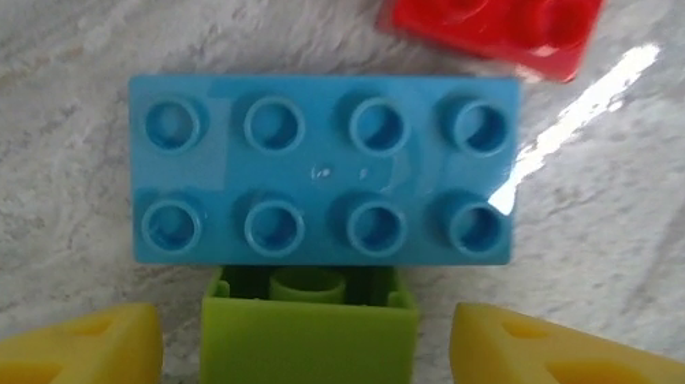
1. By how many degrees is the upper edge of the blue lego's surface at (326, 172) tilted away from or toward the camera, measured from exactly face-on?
10° toward the camera
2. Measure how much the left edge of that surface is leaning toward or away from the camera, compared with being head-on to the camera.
3° toward the camera
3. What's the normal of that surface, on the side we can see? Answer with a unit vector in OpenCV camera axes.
(0.08, 0.20, -0.98)
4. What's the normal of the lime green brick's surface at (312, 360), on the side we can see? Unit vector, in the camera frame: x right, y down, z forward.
(0.04, 0.21, -0.98)
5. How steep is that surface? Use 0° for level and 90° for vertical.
3°
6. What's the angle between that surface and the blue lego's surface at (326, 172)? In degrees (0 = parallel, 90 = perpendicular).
2°
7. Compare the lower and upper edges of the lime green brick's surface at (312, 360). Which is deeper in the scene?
The lower edge
